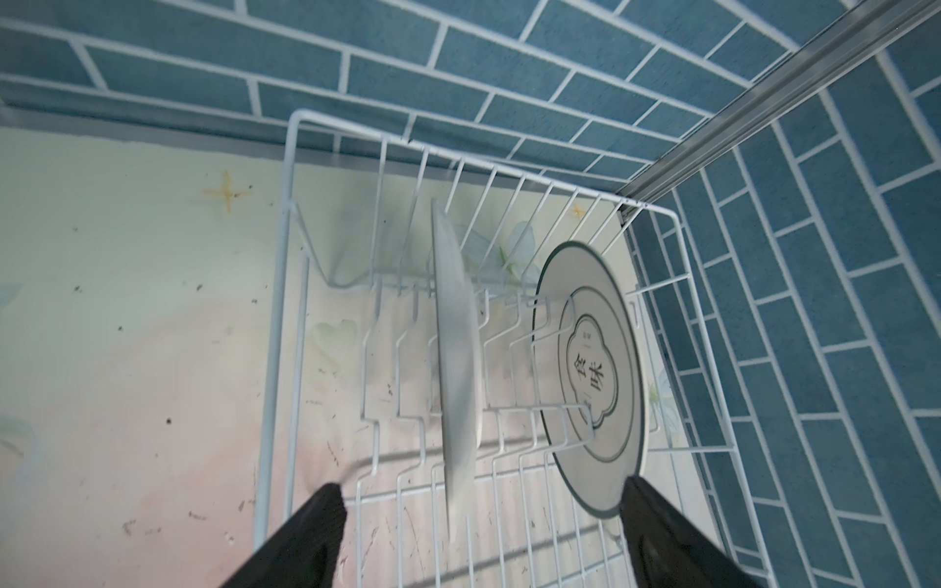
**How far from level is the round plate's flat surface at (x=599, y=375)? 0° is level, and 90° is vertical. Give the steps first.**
Normal (right, down, forward): (-0.99, 0.03, -0.13)
Up: (0.41, -0.33, -0.85)
Result: 72°

